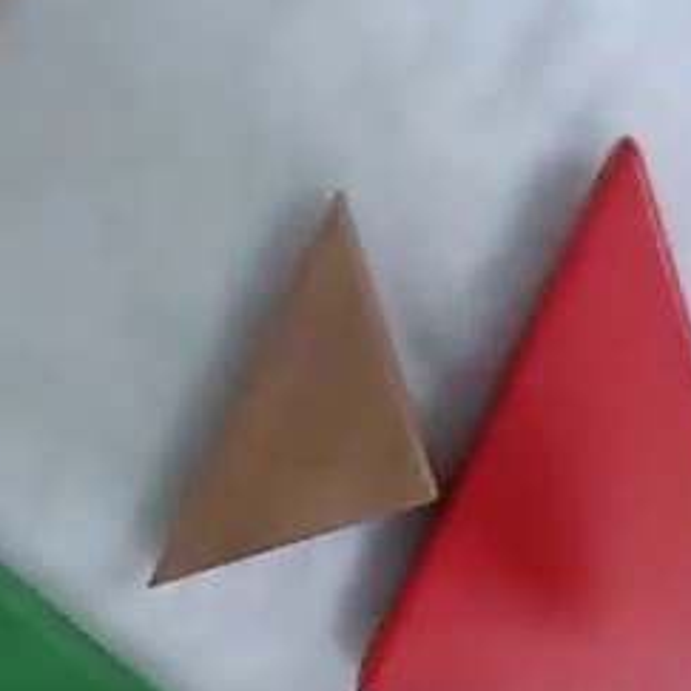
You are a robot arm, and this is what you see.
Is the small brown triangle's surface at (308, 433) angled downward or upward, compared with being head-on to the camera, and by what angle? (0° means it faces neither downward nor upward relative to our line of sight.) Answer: downward by 6 deg
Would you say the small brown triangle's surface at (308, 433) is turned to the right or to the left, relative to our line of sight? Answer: to the left
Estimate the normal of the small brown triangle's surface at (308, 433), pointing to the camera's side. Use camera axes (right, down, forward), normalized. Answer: x=-0.11, y=0.04, z=-0.99
